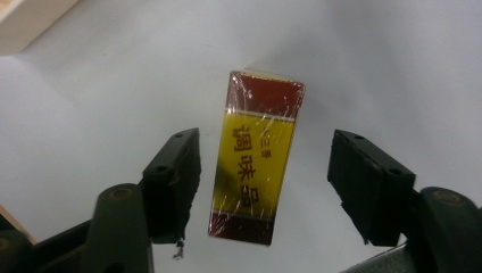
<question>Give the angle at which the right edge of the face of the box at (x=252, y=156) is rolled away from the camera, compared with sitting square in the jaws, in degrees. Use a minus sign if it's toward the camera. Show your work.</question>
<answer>Normal (right, down, forward): (-0.04, 0.26, -0.97)
Line between the fingertips: (1.00, 0.01, 0.01)
Result: -3</answer>
